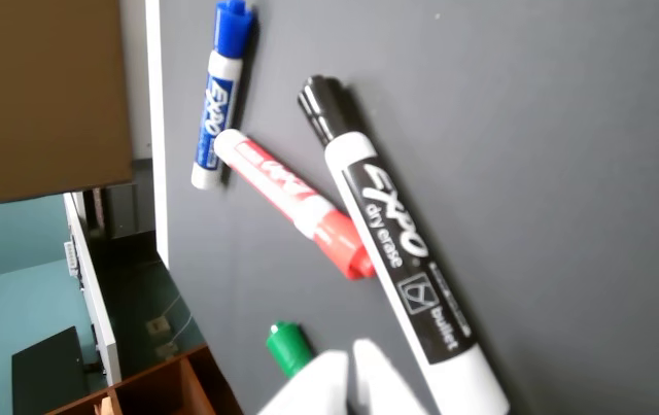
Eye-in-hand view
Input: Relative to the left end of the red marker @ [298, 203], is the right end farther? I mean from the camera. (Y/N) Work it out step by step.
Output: Ends: right [376, 271]; left [219, 134]
Axis, left to right (right, down, forward): (0.59, 0.47, -0.65)
Result: N
